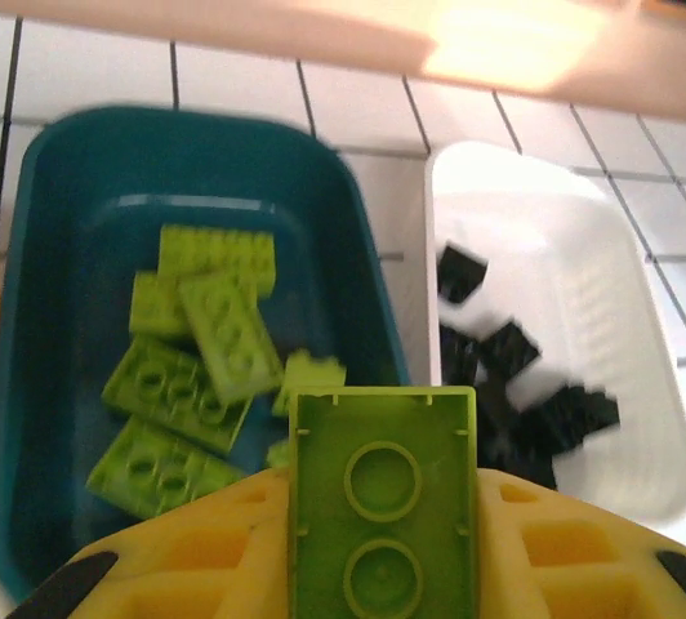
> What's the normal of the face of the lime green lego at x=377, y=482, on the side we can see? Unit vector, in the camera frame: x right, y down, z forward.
(-0.04, -0.24, -0.97)
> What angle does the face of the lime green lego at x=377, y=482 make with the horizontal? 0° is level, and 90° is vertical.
25 degrees
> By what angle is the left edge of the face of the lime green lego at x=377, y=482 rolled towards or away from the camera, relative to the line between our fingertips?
1 degree towards
